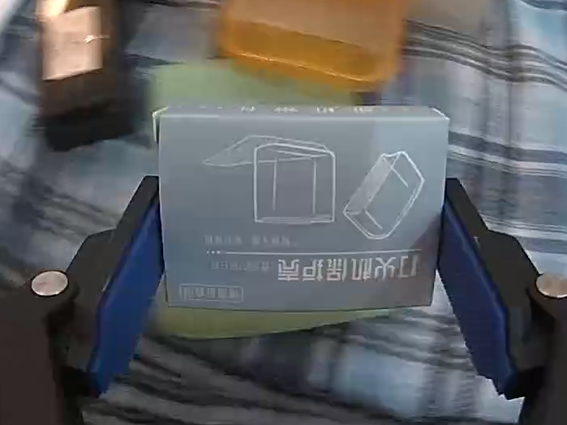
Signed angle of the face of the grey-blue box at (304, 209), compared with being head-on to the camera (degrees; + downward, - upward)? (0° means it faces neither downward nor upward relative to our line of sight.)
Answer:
18
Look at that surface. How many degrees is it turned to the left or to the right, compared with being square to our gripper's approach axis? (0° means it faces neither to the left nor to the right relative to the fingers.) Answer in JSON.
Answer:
{"direction": "right", "degrees": 2}
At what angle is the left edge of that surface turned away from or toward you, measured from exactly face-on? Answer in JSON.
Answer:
{"direction": "toward", "degrees": 3}
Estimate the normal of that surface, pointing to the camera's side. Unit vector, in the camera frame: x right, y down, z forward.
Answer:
x=0.01, y=0.31, z=-0.95
